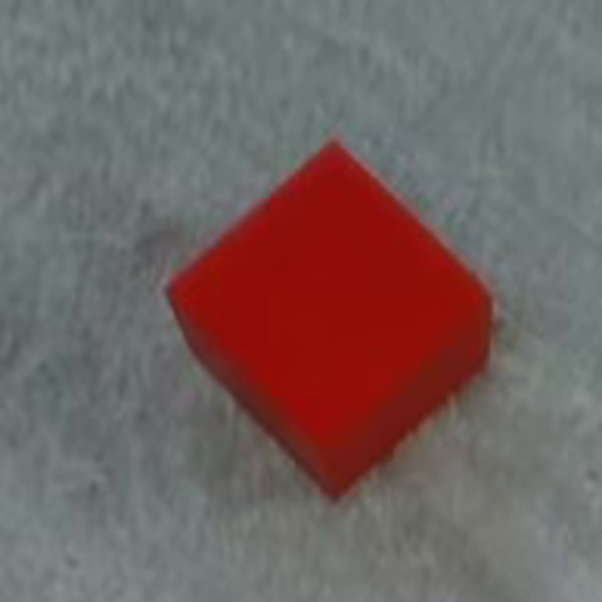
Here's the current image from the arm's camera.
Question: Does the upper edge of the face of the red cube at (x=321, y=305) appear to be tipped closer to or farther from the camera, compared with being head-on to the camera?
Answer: farther

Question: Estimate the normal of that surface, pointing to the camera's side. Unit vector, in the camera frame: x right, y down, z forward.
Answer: (-0.04, -0.31, -0.95)

